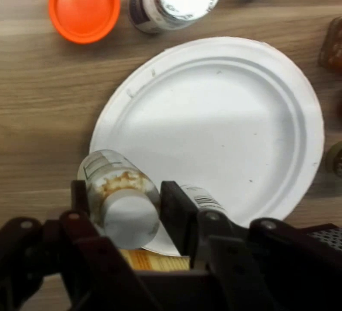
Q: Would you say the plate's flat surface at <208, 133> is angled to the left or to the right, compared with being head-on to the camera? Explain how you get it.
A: Normal (right, down, forward): [0.29, 0.34, -0.90]
Result: right
